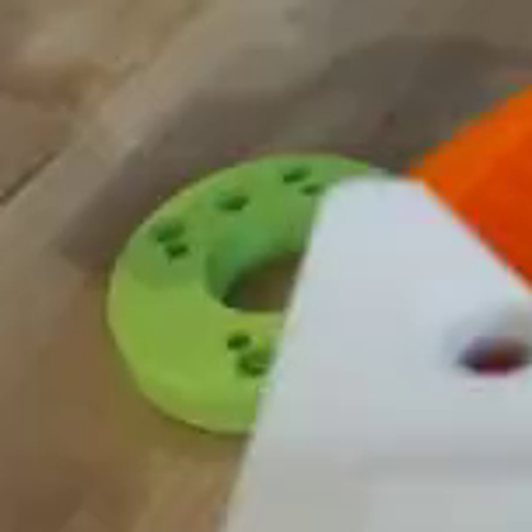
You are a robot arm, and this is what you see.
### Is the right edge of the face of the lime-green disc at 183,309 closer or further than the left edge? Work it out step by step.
Normal (right, down, forward): x=-0.21, y=-0.66, z=-0.72
Result: closer

